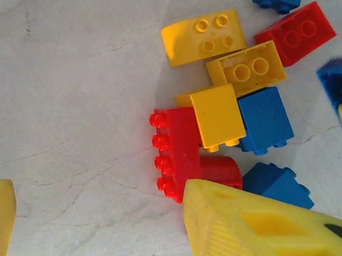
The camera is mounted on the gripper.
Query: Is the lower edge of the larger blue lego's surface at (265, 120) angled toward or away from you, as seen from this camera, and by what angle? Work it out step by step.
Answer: Normal (right, down, forward): x=0.34, y=0.07, z=-0.94
Result: away from me by 2°
